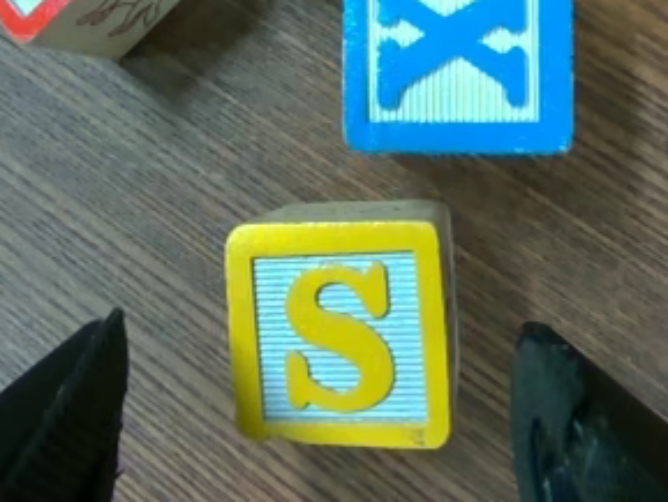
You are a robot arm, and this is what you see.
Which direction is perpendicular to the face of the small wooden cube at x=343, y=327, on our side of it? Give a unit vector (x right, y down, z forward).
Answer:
[-0.20, 0.17, -0.96]
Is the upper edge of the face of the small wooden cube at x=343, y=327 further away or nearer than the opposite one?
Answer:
nearer
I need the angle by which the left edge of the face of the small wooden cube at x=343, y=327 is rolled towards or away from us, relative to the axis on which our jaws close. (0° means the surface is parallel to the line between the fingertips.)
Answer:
12 deg away from us
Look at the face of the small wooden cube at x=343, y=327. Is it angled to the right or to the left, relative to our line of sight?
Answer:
to the left
